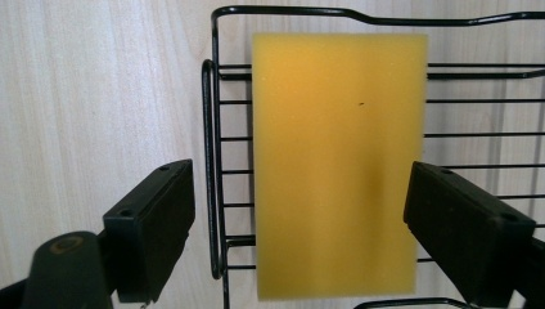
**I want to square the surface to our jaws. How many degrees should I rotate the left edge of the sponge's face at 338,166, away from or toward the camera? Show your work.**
Normal (right, down, forward): [0.04, 0.14, -0.99]
Line between the fingertips: [1.00, 0.01, 0.01]
Result: turn it away from the camera by 2 deg

